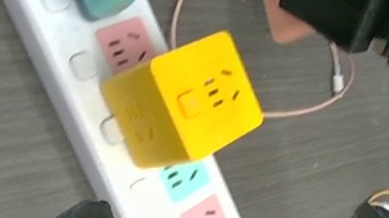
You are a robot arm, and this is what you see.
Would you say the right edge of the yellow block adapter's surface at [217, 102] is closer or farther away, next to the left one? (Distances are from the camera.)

farther away

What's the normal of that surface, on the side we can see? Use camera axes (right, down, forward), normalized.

(0.56, -0.17, -0.81)

